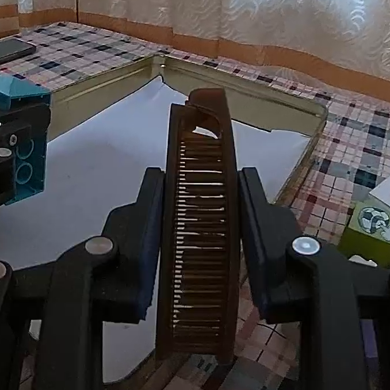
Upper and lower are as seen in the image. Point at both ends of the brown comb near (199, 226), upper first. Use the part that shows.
(200, 88) and (199, 362)
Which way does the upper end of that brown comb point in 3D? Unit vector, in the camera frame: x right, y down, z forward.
x=0.01, y=-0.93, z=0.36
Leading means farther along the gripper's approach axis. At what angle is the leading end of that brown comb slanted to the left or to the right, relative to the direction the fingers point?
0°.
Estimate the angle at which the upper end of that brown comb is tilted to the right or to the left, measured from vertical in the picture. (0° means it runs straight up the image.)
0°.
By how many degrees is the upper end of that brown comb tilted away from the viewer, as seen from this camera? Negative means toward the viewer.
19
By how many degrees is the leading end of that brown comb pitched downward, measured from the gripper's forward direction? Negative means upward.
-36
